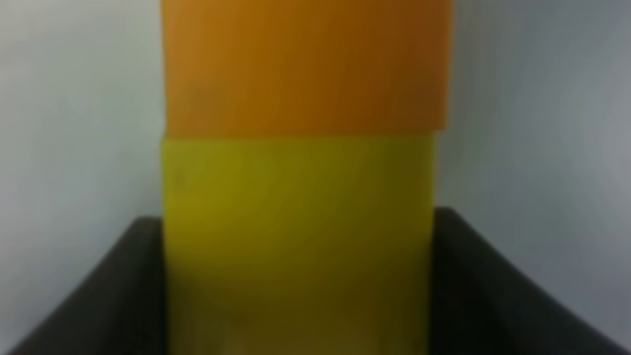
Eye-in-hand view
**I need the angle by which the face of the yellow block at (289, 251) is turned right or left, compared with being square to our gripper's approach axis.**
1° right.

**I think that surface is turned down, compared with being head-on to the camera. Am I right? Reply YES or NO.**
YES

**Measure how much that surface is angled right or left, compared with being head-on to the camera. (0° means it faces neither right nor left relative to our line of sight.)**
6° right.

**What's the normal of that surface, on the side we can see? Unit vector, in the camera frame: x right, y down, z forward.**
x=0.13, y=0.31, z=-0.94

